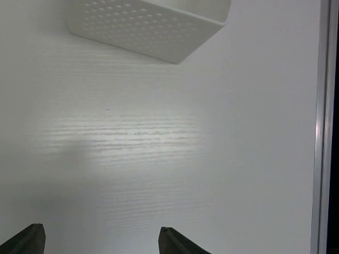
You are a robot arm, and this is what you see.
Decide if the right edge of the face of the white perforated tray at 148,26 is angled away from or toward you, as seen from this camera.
Toward me
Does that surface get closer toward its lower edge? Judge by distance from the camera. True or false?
False
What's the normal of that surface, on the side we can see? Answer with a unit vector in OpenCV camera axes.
[-0.22, 0.96, -0.14]
